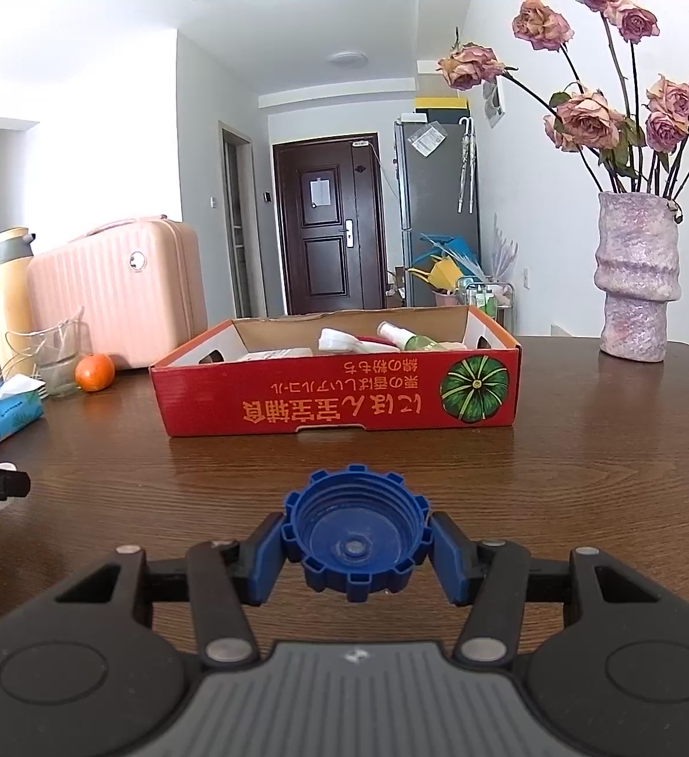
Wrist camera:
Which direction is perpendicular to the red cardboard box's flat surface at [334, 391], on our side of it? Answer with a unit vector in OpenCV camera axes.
x=-0.09, y=0.38, z=-0.92
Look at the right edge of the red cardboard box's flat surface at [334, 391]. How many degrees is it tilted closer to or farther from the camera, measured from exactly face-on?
7° closer to the camera
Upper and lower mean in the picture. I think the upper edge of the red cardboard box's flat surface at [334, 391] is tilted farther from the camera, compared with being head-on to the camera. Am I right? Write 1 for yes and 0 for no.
0
